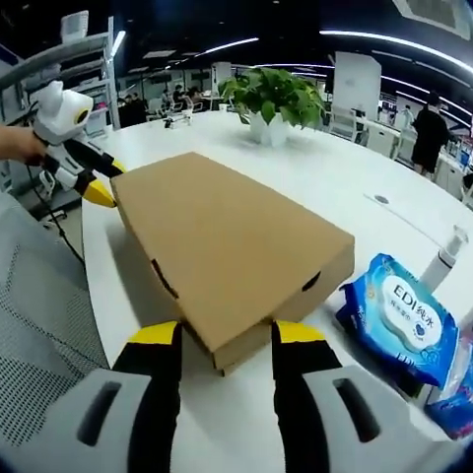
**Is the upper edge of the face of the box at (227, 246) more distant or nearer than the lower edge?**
More distant.

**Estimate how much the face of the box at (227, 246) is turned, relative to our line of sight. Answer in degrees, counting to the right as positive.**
-2

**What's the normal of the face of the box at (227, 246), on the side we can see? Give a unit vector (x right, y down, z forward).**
x=0.01, y=-0.77, z=-0.64

